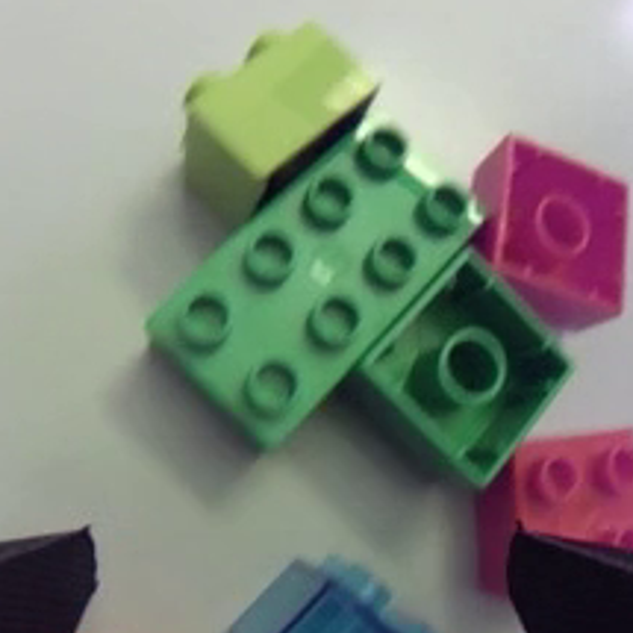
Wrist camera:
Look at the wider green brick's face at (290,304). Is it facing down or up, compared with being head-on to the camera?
Up
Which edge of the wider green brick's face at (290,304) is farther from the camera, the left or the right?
Right
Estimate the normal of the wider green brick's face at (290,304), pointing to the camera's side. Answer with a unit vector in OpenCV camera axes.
(0.19, -0.25, -0.95)
